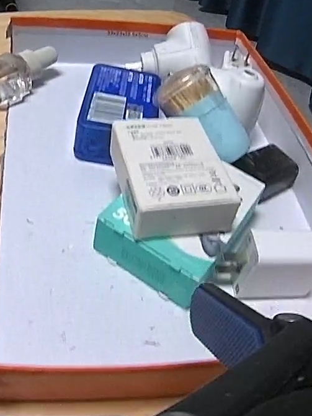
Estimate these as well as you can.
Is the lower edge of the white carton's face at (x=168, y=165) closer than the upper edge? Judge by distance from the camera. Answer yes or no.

Yes.

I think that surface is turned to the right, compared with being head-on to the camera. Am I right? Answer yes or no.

Yes.

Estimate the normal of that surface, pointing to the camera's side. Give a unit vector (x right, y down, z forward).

x=0.16, y=-0.66, z=-0.73

